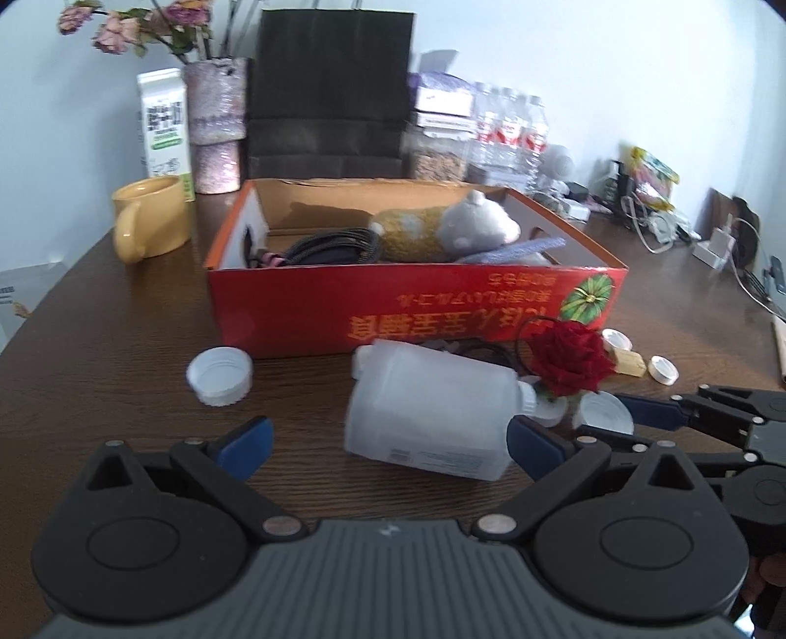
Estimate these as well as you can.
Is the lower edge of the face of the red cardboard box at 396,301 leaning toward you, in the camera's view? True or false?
False

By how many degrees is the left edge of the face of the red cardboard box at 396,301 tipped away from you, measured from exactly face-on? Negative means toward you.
-17

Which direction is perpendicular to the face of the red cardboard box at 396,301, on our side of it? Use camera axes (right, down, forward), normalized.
x=0.23, y=0.61, z=-0.76

